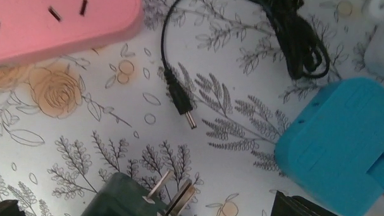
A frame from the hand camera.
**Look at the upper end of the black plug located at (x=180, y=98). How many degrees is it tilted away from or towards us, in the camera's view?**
1 deg towards us

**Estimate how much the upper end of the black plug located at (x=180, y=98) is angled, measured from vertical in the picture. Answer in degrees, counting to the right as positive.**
-27

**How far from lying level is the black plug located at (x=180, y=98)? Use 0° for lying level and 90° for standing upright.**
2 deg

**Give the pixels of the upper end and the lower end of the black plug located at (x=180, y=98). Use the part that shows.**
(x=165, y=68) and (x=195, y=128)

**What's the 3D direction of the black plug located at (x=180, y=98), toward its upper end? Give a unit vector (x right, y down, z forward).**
(-0.44, -0.89, -0.06)

